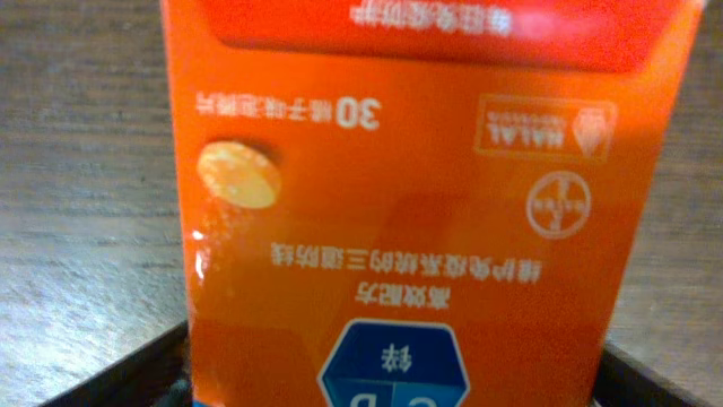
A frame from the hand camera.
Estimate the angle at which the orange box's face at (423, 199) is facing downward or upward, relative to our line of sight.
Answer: 13 degrees down
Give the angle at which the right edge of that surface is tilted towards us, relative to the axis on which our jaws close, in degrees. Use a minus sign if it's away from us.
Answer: 1
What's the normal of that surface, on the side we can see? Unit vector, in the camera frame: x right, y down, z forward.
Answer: x=-0.02, y=0.23, z=-0.97
